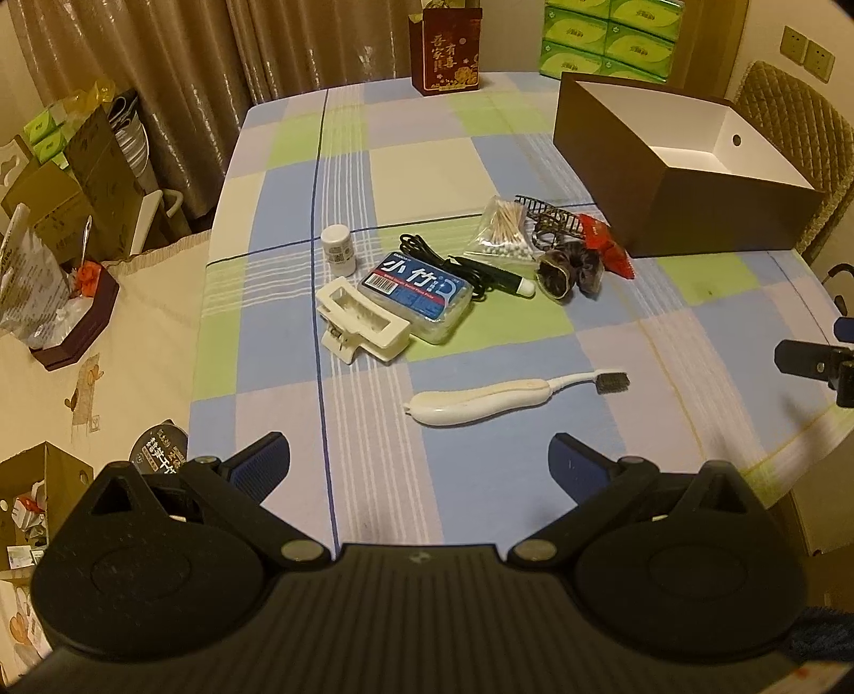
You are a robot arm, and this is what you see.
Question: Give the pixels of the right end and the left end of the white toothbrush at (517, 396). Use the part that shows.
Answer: (628, 369) and (405, 418)

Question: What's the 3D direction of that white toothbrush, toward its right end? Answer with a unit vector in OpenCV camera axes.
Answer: [0.98, -0.17, 0.14]

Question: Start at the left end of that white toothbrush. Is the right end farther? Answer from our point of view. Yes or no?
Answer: yes

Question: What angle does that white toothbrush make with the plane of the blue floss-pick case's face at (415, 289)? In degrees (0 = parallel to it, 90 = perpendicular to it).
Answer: 4 degrees

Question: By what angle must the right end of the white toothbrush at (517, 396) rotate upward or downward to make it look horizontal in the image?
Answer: turn it down by 12 degrees

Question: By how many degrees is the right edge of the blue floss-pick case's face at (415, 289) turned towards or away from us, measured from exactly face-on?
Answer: towards by 5 degrees

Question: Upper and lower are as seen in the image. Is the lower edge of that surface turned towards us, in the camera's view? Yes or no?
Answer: yes

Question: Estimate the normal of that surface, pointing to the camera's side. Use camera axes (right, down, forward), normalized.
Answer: [-0.04, -0.54, -0.84]

